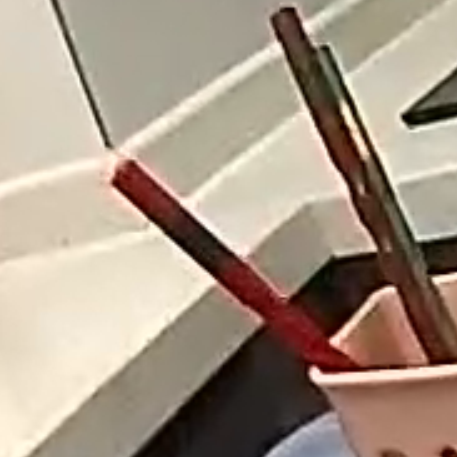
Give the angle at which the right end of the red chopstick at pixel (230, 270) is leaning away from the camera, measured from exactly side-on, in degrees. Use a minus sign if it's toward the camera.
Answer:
16
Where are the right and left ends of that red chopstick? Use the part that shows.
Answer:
(351, 377) and (112, 162)
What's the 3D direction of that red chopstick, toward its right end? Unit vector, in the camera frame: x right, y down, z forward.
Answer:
x=0.72, y=0.64, z=0.25
